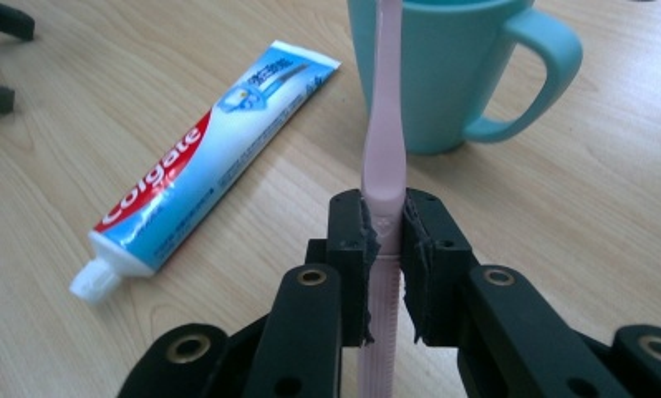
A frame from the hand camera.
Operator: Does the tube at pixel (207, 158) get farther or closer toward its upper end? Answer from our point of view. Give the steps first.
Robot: Ends: upper (316, 38); lower (83, 299)
Axis, lower to upper (right, down, forward): [0.46, -0.75, 0.47]
Result: Farther
